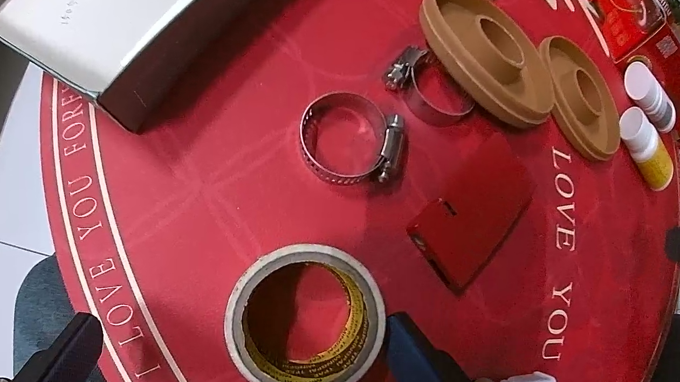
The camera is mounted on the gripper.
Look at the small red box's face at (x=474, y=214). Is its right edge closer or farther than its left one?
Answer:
Farther.
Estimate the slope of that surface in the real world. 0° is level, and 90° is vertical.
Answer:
1°.
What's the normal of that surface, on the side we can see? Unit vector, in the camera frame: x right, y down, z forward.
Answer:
[0.20, -0.24, -0.95]
